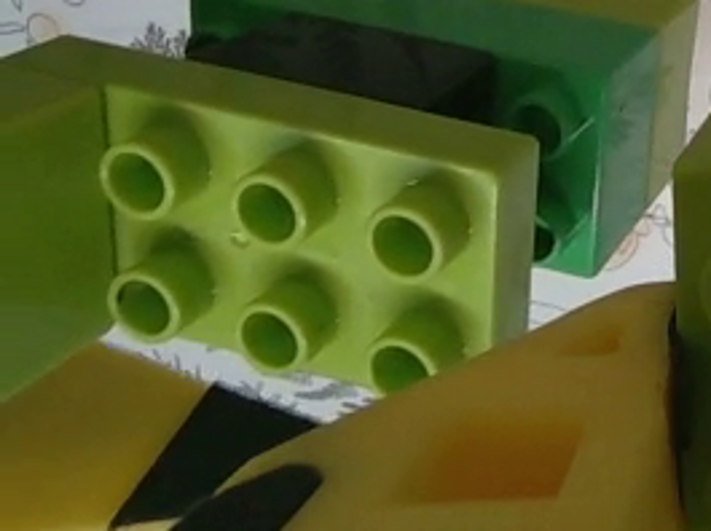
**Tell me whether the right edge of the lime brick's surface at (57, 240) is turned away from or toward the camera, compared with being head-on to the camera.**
Away.

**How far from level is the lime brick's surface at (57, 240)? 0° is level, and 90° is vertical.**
85°.

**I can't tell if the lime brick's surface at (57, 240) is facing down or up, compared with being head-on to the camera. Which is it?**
Down.

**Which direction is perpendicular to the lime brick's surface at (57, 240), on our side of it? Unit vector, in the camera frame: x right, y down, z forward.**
[0.78, 0.26, -0.57]

